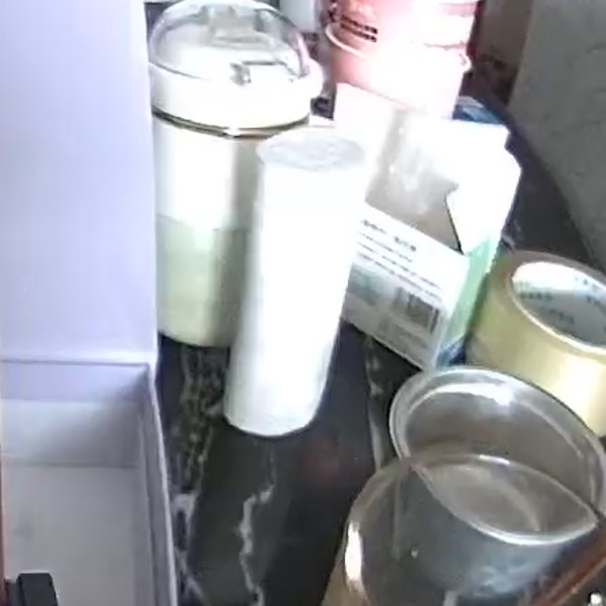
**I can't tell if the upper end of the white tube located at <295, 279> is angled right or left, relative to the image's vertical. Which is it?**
right

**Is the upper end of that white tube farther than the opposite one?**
no

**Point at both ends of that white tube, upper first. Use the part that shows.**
<320, 119> and <263, 437>

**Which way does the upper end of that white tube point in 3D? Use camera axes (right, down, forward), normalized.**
[0.17, -0.84, -0.52]

